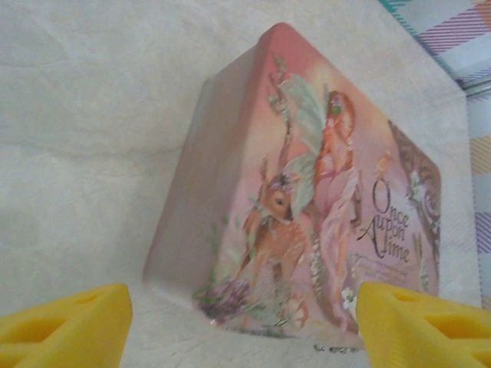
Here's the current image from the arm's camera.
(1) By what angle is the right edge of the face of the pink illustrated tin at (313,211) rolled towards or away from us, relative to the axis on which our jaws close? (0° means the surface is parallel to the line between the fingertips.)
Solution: Away by 38°.
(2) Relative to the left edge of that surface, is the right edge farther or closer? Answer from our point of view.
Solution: Farther.
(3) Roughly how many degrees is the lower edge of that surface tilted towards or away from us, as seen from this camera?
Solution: Towards by 5°.
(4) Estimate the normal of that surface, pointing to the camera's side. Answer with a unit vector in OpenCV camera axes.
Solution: [0.62, -0.12, -0.78]
